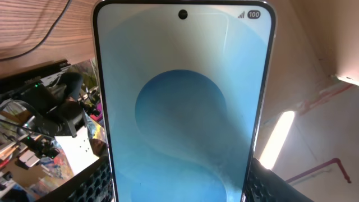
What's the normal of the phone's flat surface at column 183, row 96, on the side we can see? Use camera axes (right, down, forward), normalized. x=-0.02, y=0.33, z=-0.94
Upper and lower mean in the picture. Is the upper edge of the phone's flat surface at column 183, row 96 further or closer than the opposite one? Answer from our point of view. Closer
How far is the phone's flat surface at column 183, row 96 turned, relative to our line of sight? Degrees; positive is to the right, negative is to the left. 0
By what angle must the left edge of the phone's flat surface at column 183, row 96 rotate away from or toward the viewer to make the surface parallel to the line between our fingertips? Turn it 1° toward the viewer
